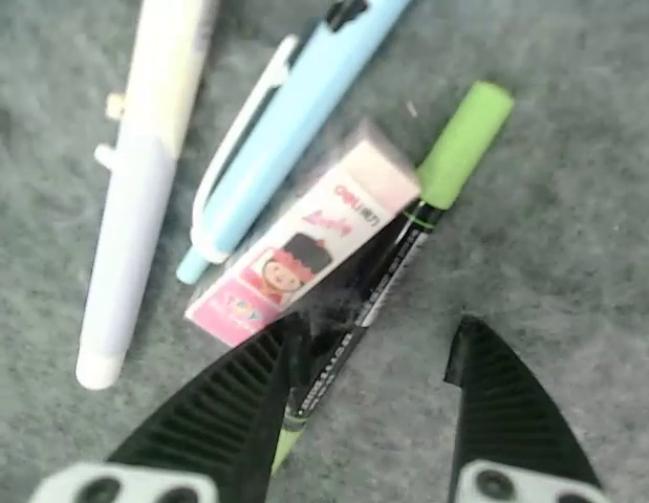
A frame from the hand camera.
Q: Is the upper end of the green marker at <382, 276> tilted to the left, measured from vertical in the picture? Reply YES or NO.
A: NO
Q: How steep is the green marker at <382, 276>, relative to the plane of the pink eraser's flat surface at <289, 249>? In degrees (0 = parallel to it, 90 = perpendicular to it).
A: 7 degrees
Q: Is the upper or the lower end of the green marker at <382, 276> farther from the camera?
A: Lower
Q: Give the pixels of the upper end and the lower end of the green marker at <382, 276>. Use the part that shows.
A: <497, 86> and <269, 467>
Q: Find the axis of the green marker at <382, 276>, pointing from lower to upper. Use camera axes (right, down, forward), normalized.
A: (0.42, -0.81, -0.42)
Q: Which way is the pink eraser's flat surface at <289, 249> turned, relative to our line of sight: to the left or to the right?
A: Left
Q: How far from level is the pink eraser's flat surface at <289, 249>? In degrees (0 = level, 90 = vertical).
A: 5 degrees
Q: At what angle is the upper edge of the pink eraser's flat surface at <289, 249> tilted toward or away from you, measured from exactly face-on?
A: 33 degrees toward
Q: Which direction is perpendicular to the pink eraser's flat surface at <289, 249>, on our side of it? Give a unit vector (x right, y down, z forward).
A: (-0.07, 0.55, -0.83)
